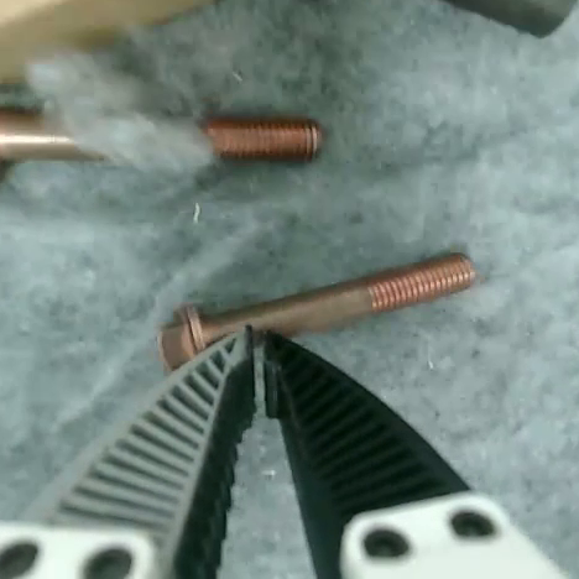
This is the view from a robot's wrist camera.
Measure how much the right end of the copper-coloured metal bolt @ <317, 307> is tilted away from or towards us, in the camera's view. Away by 6°.
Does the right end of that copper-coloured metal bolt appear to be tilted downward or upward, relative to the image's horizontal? Up.
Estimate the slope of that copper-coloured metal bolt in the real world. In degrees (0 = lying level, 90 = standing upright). 1°.
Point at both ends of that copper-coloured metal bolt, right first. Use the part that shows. <477, 274> and <158, 340>
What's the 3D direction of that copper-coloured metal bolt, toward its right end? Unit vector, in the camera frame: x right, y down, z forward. x=0.98, y=-0.20, z=0.05
